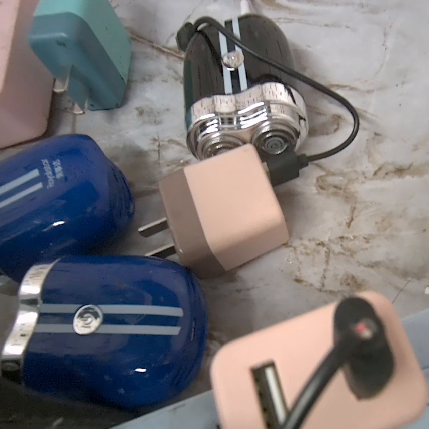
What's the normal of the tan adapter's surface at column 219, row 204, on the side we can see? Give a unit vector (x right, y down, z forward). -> x=-0.27, y=-0.46, z=-0.84
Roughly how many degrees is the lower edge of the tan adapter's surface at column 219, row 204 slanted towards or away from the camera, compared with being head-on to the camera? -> 30 degrees towards.
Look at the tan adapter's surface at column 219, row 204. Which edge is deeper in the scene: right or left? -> Left.
